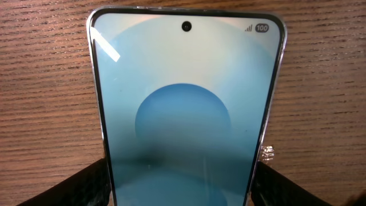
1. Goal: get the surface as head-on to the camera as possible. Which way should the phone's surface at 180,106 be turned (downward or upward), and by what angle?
turn it 22 degrees up
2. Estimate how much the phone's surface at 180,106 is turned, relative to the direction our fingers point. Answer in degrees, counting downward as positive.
-5
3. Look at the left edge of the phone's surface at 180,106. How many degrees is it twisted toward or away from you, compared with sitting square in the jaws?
0 degrees
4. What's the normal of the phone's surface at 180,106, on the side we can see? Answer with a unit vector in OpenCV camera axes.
[0.00, 0.35, -0.94]
